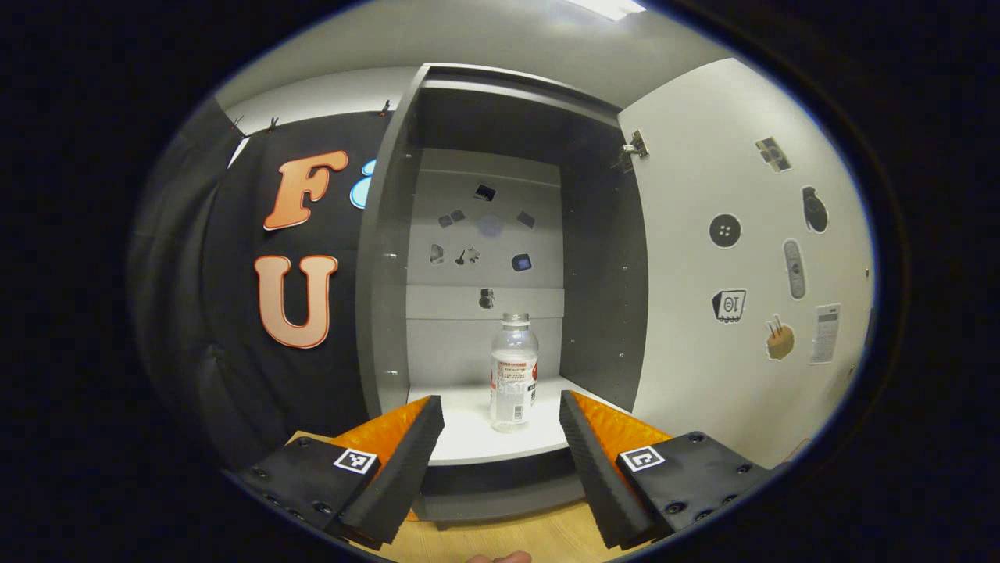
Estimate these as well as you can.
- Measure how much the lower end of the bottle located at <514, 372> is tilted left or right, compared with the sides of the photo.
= 5° left
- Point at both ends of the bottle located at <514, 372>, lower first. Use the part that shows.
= <508, 431> and <518, 312>
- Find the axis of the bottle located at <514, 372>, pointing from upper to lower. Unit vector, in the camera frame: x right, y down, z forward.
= x=-0.06, y=0.99, z=-0.12
